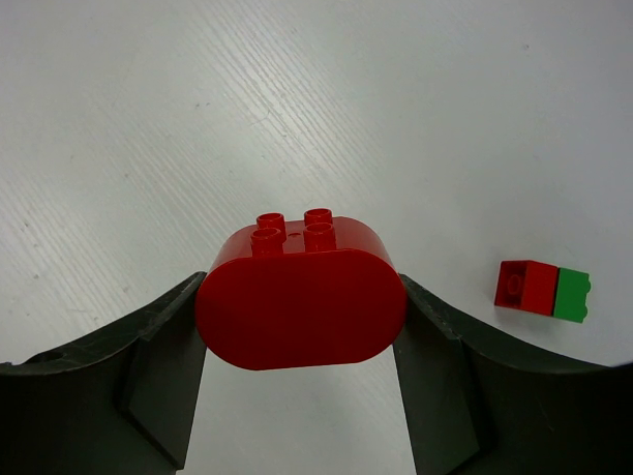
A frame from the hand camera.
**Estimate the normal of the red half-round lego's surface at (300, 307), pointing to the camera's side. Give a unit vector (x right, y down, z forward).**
[0.02, 0.30, -0.95]

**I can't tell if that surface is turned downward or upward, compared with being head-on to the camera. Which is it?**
Down.

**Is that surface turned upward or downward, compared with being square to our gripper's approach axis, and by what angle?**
33° up.

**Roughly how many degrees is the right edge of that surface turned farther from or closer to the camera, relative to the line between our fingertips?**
0°.

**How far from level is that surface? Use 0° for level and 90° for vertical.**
22°.

